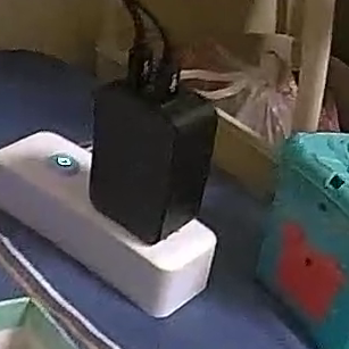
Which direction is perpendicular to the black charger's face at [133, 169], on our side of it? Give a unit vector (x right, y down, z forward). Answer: (-0.51, 0.35, -0.79)
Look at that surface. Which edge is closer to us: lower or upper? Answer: the upper edge
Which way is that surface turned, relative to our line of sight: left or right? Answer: left
